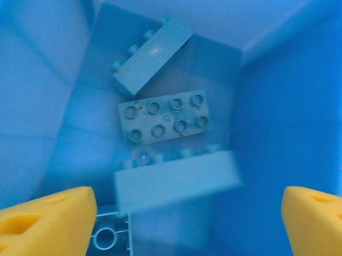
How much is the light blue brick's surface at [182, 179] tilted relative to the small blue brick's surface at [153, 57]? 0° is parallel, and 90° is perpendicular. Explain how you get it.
Normal (right, down, forward): x=0.14, y=-0.17, z=-0.97
Other normal: x=0.19, y=-0.07, z=-0.98
Result: 6°

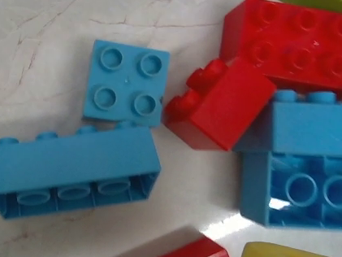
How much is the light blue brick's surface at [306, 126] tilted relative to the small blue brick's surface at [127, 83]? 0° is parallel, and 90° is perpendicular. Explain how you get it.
Normal (right, down, forward): x=0.31, y=-0.08, z=-0.95
Other normal: x=0.31, y=-0.04, z=-0.95
Result: 2°

